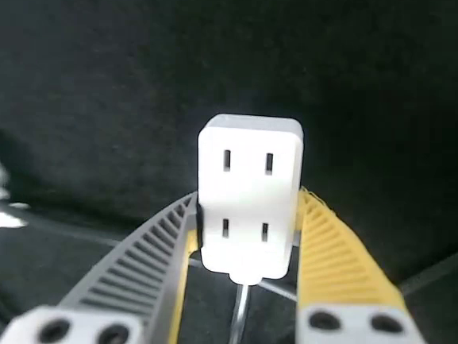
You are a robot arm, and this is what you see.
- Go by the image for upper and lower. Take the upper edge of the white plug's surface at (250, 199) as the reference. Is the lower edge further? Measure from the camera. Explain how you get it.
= Normal (right, down, forward): x=-0.18, y=0.36, z=-0.91
Result: yes
